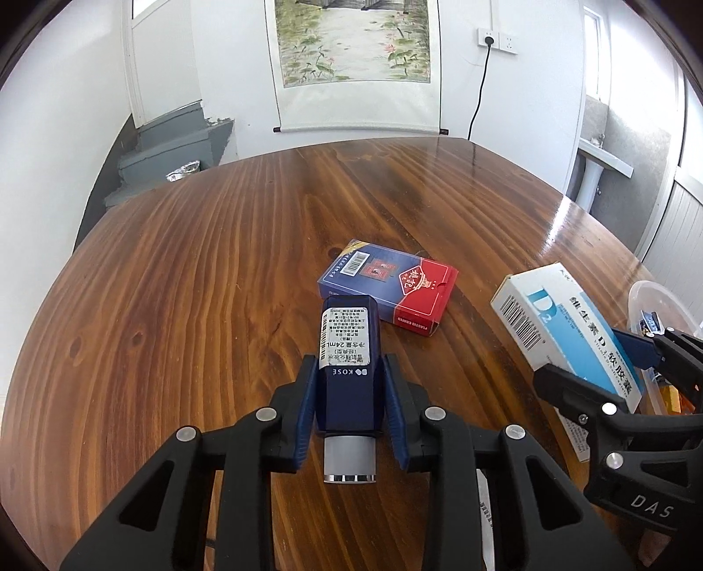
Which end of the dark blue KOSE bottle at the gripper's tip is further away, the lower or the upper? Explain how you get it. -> Ends: lower <351, 483>; upper <348, 295>
Axis, upper to lower (right, down, forward): [0.02, 0.82, -0.58]
Result: upper
